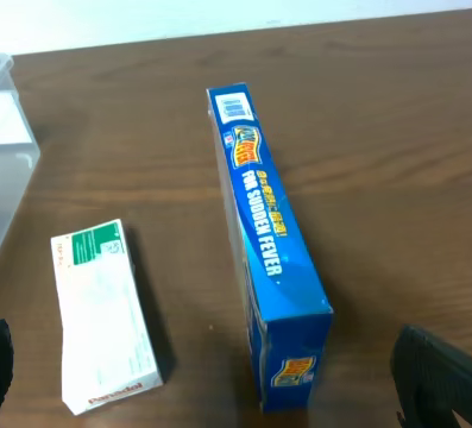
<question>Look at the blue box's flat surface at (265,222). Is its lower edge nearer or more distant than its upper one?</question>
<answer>Nearer.</answer>
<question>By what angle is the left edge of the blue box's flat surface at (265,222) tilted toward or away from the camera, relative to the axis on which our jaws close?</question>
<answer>Away from the camera by 6°.</answer>
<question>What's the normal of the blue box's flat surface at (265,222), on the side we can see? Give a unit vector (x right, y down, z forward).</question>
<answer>x=-0.05, y=-0.71, z=-0.71</answer>
